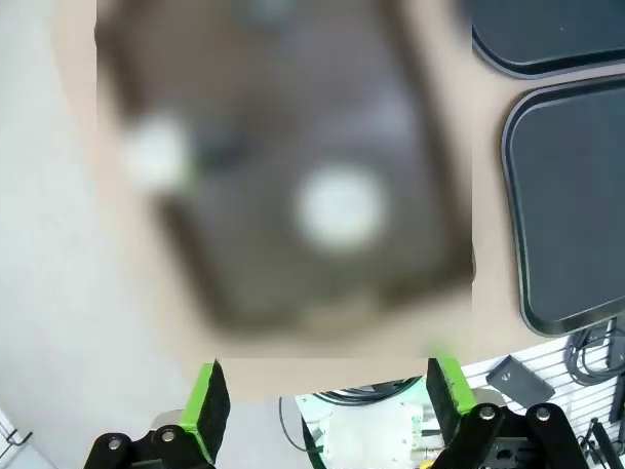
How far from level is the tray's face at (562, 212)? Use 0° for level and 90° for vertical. 1°
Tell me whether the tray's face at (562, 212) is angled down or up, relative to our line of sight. Down
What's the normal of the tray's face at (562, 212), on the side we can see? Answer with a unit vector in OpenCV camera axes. [-0.14, 0.33, -0.93]
